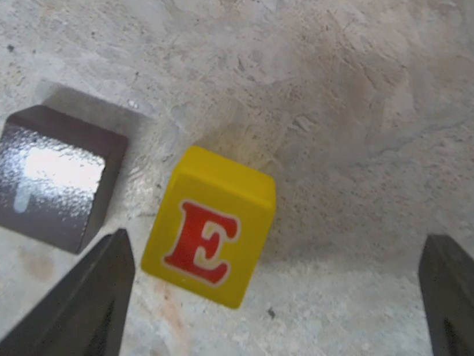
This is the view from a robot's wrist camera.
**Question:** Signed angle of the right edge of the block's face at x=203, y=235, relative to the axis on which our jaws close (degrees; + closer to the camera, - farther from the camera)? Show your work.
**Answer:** Normal (right, down, forward): [-0.11, 0.36, -0.93]
Line between the fingertips: [1.00, 0.02, -0.10]
Result: 0

